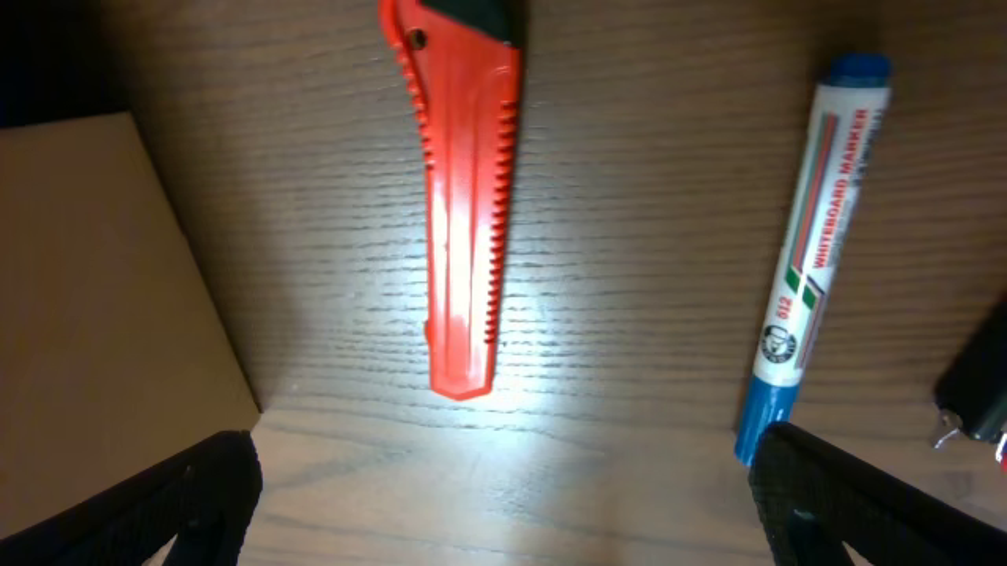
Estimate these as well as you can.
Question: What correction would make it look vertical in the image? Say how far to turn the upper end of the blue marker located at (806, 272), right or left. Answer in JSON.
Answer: {"turn": "left", "degrees": 16}

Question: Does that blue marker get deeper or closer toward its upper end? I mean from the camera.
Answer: Closer.

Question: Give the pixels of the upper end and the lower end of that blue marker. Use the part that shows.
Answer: (866, 55) and (751, 466)

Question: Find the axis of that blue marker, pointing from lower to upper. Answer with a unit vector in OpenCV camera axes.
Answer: x=-0.02, y=-0.89, z=-0.46

